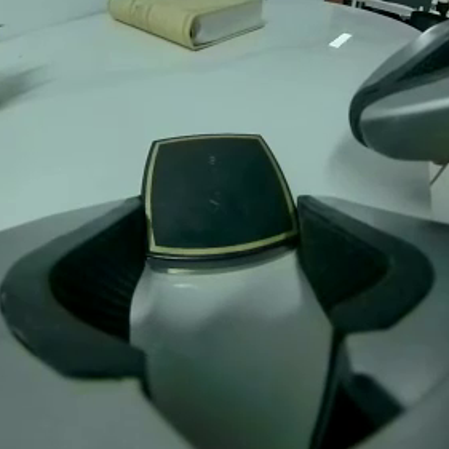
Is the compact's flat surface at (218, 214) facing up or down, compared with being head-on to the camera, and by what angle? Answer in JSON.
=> {"direction": "up", "degrees": 26}
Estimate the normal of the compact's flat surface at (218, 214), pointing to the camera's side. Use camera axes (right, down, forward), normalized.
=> [0.04, -0.40, -0.91]
